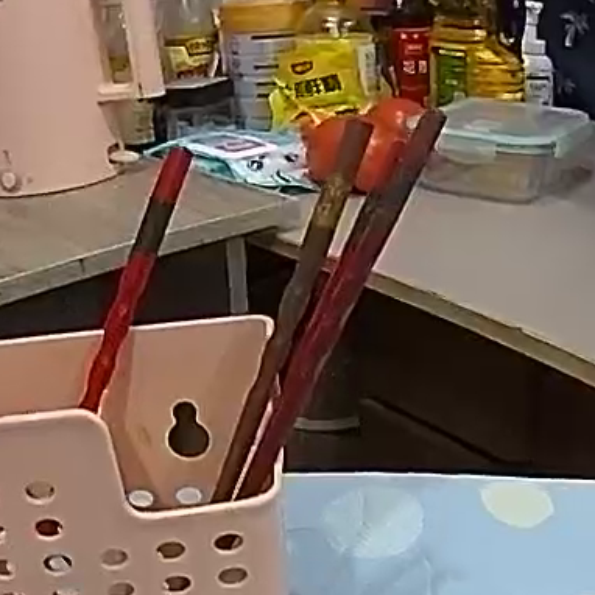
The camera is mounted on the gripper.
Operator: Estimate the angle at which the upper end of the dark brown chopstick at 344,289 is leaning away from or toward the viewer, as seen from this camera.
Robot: toward the viewer by 4°
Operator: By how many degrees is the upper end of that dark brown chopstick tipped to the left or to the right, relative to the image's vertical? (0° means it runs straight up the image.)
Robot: to the right by 27°
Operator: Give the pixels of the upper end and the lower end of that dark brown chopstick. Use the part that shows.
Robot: 434,109 and 253,471
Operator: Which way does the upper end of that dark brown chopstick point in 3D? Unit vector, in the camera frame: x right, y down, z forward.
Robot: (0.44, -0.89, -0.10)
